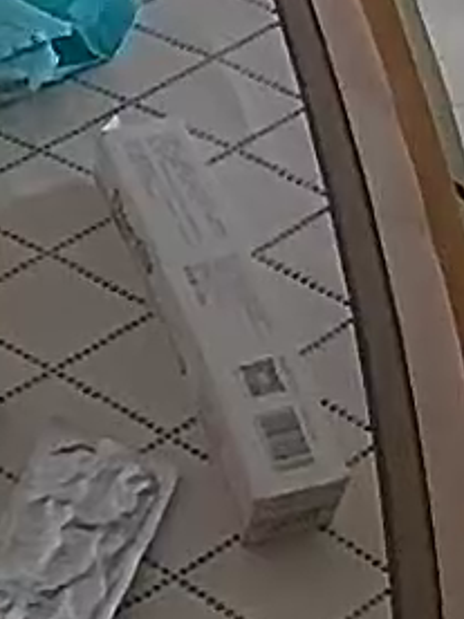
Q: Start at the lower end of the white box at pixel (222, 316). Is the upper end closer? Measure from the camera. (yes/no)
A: No.
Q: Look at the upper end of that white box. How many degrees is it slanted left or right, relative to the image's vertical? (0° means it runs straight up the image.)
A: Left by 23°.
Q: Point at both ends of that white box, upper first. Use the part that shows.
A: (127, 108) and (301, 529)
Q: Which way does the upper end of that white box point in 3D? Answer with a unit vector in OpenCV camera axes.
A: (-0.34, -0.75, 0.57)
